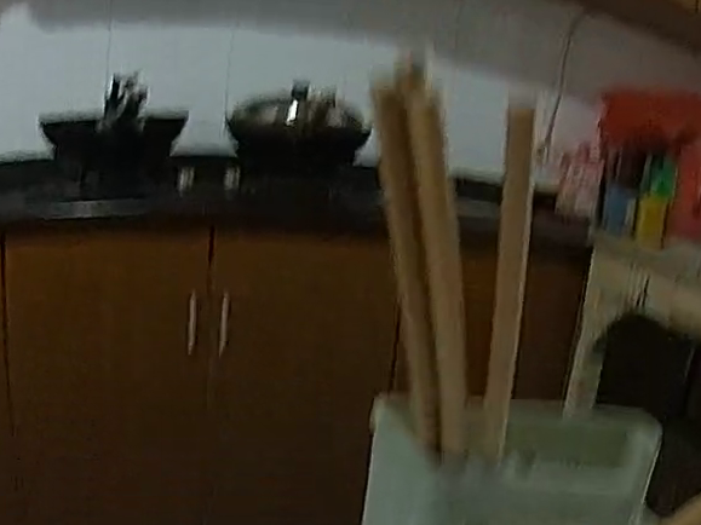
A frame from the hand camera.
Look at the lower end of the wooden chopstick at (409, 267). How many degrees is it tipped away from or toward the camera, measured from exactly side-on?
32 degrees away
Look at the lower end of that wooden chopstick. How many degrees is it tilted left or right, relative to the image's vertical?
7 degrees right
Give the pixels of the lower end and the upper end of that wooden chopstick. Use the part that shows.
(428, 455) and (384, 82)
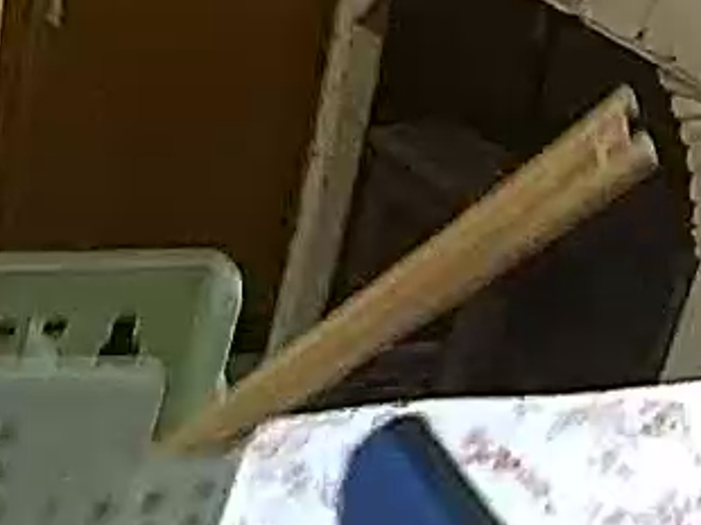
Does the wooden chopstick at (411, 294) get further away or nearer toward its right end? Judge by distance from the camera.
nearer
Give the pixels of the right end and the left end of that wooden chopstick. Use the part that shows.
(646, 121) and (166, 455)
